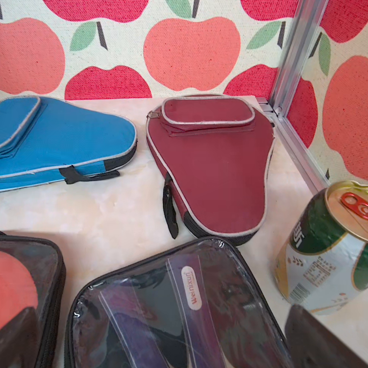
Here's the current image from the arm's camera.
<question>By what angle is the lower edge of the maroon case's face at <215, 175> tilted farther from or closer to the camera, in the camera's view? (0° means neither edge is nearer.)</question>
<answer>46° closer</answer>
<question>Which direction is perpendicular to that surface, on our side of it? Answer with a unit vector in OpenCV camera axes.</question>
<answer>[0.03, -0.69, -0.72]</answer>
